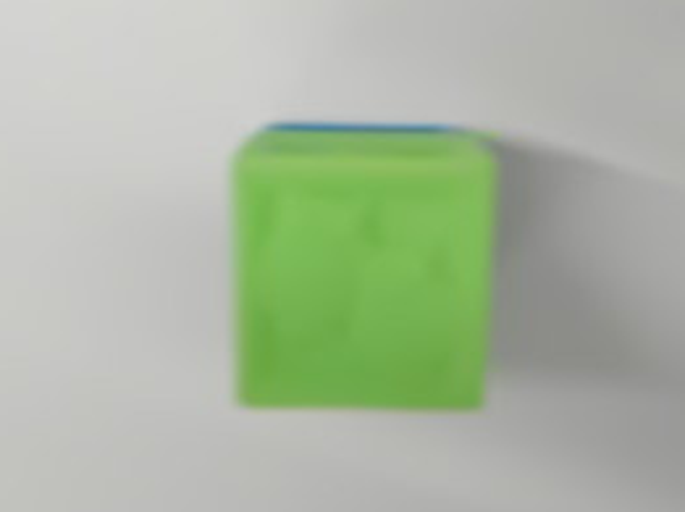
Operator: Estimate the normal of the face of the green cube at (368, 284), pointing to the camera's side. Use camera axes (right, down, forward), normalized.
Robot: (-0.01, 0.19, -0.98)
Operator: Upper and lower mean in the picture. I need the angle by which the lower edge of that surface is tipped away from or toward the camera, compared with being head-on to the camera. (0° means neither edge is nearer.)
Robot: 12° away from the camera.
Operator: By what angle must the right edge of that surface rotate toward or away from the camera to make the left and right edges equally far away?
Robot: Turn it 1° toward the camera.
